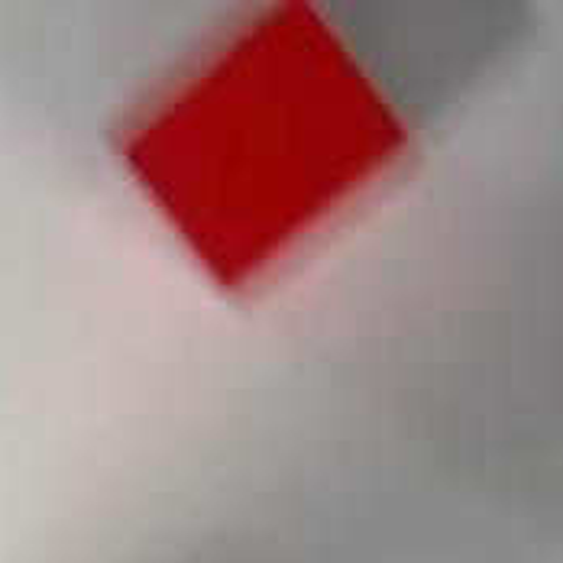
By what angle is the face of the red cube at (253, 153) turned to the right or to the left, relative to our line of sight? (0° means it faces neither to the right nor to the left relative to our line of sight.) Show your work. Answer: Normal (right, down, forward): x=0.05, y=-0.09, z=-0.99
Result: Right by 1 degree.
